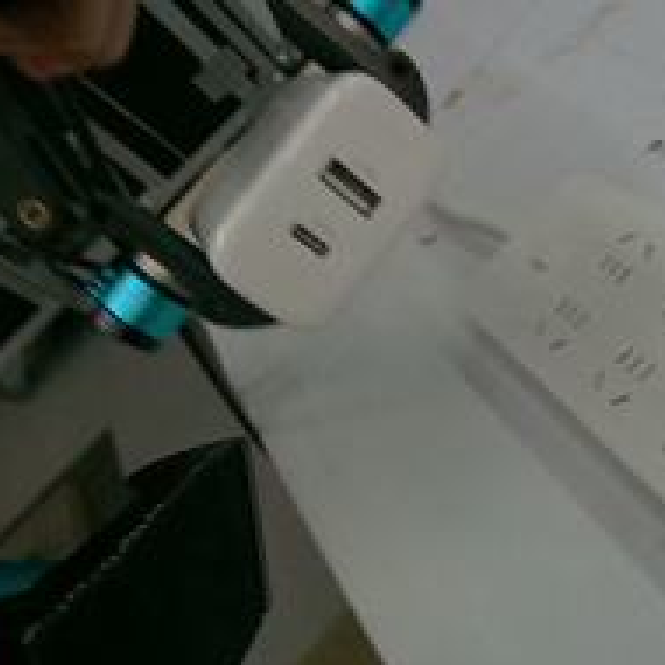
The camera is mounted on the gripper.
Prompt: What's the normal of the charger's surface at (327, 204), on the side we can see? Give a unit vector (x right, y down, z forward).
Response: [0.17, 0.21, -0.96]

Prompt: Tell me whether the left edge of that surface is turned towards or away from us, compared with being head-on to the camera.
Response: Towards us.

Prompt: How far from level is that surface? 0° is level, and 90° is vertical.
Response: 69 deg.

